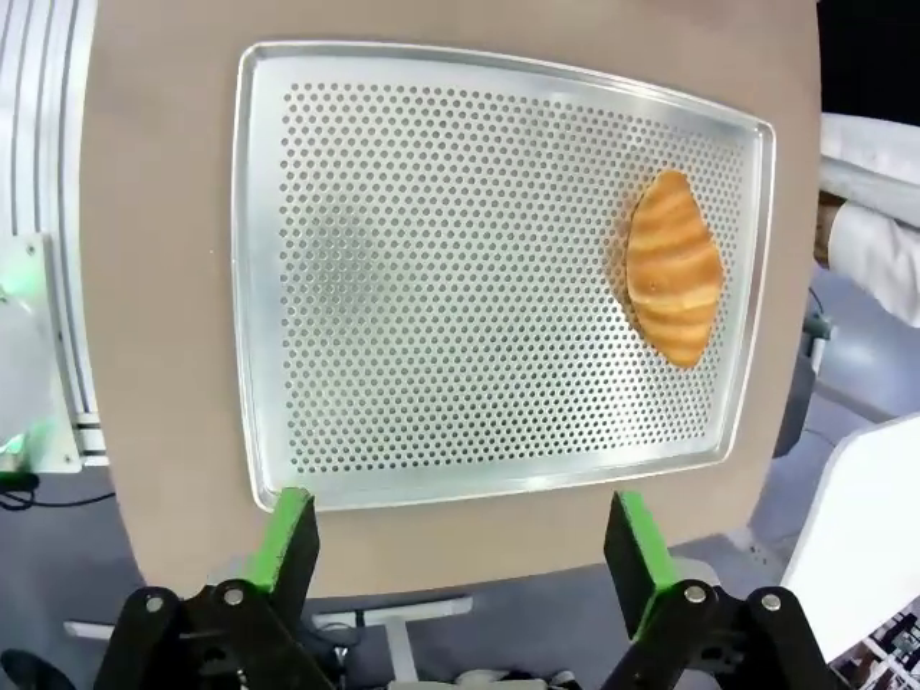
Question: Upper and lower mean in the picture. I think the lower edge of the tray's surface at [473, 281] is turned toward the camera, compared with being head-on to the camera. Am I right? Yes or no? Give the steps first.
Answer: Normal (right, down, forward): x=0.24, y=0.27, z=-0.93
Result: no

